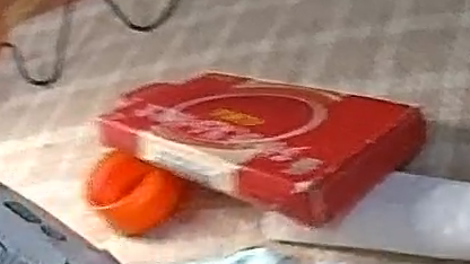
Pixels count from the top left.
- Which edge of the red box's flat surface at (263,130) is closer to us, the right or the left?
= right
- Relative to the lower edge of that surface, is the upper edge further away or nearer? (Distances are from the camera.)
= further away
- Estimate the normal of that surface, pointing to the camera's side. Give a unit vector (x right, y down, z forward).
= (-0.16, -0.89, -0.42)
